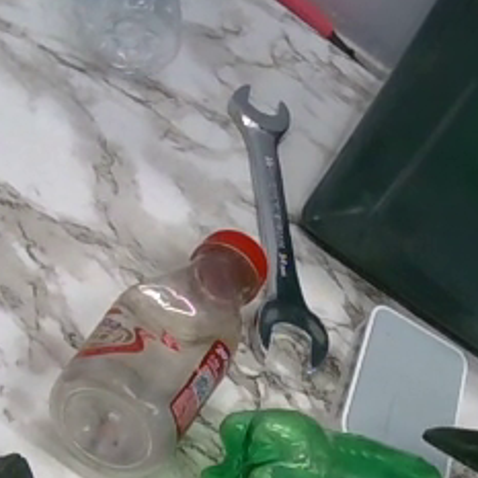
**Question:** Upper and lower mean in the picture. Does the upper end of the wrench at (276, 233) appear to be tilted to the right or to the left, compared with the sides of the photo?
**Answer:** to the left

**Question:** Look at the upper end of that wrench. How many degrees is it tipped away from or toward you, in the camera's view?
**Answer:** away from me by 42 degrees

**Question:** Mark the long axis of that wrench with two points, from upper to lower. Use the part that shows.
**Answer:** (254, 83) and (296, 375)

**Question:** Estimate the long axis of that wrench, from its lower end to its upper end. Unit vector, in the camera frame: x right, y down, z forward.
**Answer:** [-0.08, -0.76, 0.64]

